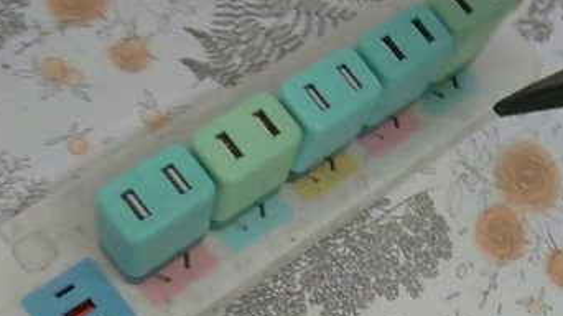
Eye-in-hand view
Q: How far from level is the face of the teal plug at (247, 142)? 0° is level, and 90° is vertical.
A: 1 degree
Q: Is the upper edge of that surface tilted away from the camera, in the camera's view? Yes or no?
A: yes
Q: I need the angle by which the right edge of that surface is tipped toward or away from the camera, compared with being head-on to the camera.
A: away by 11 degrees
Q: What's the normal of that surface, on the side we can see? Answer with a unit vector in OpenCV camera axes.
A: (0.22, -0.50, -0.84)
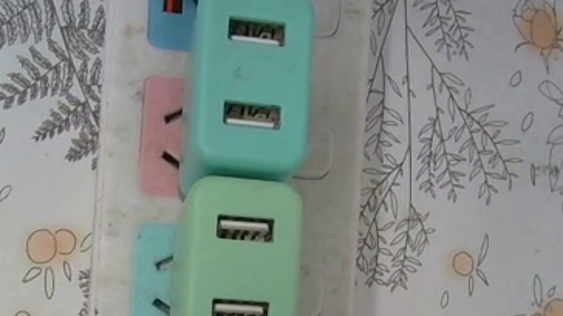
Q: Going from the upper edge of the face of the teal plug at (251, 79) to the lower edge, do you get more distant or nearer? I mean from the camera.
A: nearer
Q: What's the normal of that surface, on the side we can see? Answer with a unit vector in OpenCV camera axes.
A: (0.23, -0.29, -0.93)
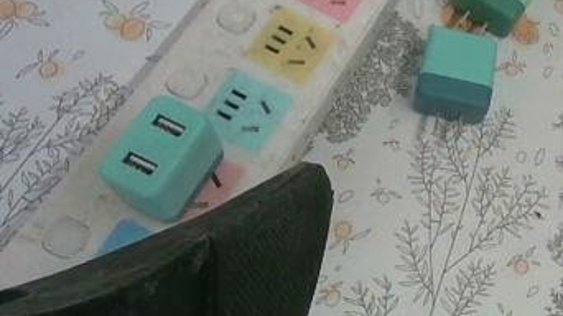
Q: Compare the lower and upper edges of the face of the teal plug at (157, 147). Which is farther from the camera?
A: upper
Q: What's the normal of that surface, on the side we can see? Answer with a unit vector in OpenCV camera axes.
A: (-0.06, -0.30, -0.95)
